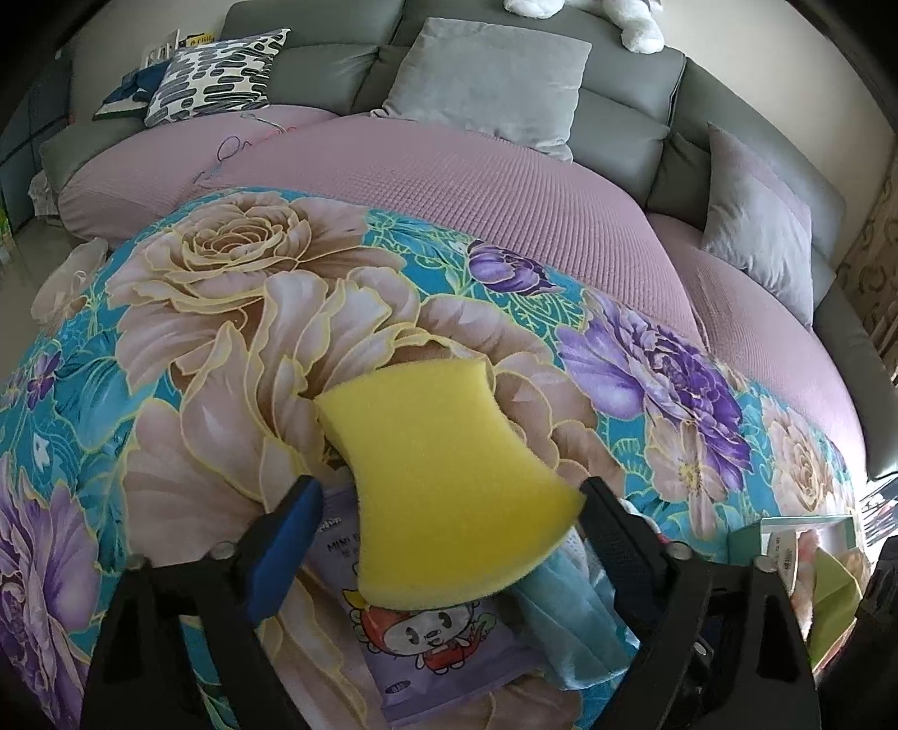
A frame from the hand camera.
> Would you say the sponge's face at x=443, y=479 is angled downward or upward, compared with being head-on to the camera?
Upward.
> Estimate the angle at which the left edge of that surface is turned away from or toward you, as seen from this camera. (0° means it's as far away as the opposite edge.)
Away from me by 2 degrees.
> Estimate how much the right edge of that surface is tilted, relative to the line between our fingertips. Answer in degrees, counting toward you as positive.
2
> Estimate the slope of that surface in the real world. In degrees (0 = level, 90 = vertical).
18 degrees.
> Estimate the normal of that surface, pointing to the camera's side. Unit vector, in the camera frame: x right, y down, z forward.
[-0.01, -0.78, -0.62]
